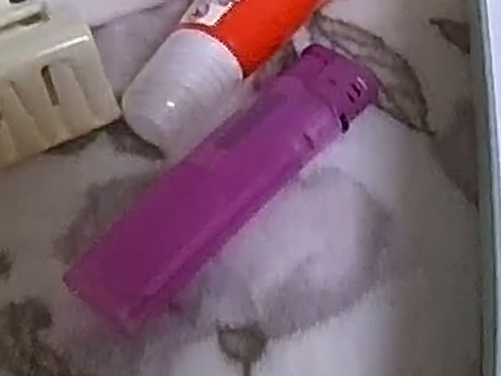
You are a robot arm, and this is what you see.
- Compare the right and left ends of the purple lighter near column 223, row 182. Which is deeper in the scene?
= the right end
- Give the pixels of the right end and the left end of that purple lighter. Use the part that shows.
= column 358, row 60 and column 92, row 310
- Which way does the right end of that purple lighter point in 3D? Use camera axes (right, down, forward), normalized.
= x=0.66, y=-0.65, z=0.38
